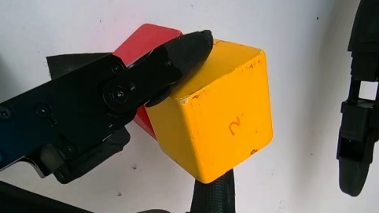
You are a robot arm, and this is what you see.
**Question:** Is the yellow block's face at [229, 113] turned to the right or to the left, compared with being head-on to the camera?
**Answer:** right

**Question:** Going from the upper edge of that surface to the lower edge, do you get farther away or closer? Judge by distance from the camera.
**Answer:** farther away

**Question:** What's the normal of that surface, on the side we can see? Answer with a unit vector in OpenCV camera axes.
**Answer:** x=0.62, y=0.22, z=-0.75

